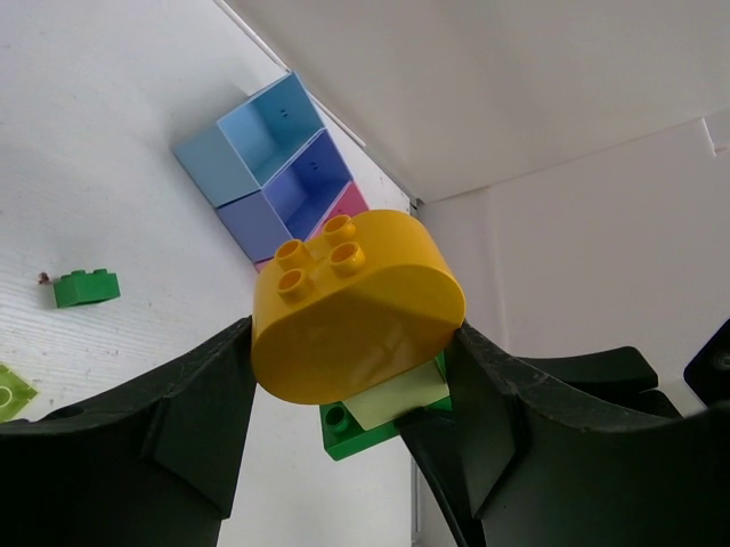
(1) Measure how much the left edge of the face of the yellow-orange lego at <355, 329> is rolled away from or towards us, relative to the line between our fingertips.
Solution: Towards by 10 degrees
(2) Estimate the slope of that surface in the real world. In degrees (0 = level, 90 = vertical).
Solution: 62 degrees
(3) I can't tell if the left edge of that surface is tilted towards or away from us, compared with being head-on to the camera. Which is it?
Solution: Towards
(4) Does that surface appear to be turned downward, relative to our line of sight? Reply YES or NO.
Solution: YES
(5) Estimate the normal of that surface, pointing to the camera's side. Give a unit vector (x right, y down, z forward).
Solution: [0.17, 0.53, -0.83]
